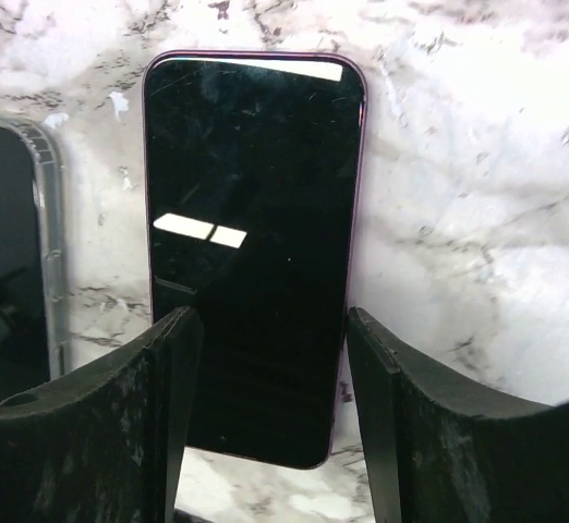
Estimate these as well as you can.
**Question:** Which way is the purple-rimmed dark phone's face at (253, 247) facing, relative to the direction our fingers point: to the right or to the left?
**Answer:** left

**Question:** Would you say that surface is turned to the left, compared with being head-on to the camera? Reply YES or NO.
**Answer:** YES

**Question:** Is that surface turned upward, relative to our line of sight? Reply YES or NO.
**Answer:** NO

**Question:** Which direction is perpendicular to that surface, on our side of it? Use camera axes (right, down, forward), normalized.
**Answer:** x=-0.19, y=0.32, z=-0.93

